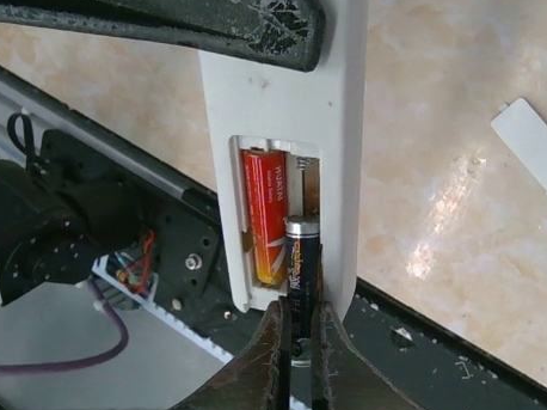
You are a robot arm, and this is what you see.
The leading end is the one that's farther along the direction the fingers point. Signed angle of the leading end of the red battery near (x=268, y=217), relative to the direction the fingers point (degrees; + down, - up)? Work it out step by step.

Ends: upper (x=264, y=148); lower (x=272, y=286)
Axis, lower to upper (right, down, forward): x=-0.04, y=-0.85, z=-0.52
Fingers: x=0.06, y=-0.72, z=0.69
Result: -75

